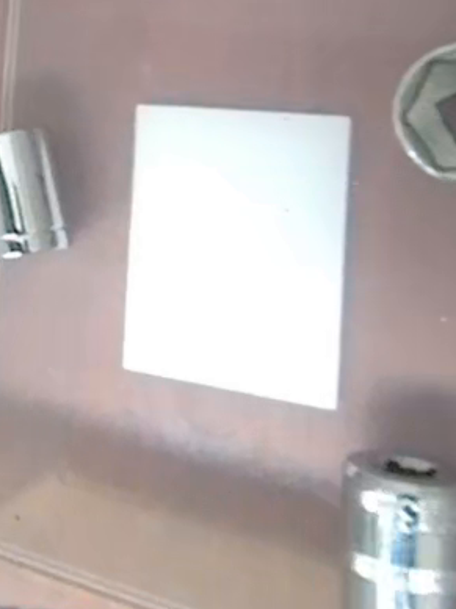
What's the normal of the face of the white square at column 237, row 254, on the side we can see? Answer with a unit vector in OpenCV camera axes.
(-0.22, 0.14, -0.97)
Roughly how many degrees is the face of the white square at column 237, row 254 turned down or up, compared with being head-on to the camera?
Down by 6 degrees.
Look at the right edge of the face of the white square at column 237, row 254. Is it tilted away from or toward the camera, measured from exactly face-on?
Toward.
